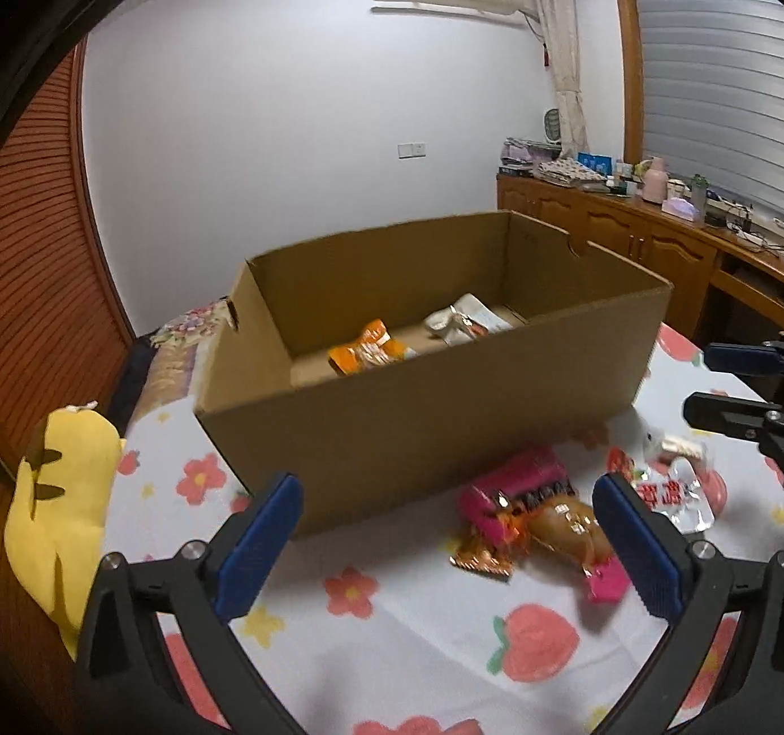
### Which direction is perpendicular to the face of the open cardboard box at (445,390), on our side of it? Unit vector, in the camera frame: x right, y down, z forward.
x=0.29, y=0.57, z=-0.77

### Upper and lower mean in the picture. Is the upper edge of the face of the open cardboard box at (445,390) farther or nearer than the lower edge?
Nearer

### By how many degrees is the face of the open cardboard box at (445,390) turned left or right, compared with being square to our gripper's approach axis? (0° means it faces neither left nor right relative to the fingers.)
26° right

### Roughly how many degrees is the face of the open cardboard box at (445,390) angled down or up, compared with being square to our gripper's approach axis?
25° down

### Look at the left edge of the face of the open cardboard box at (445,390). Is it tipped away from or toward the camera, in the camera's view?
Toward the camera

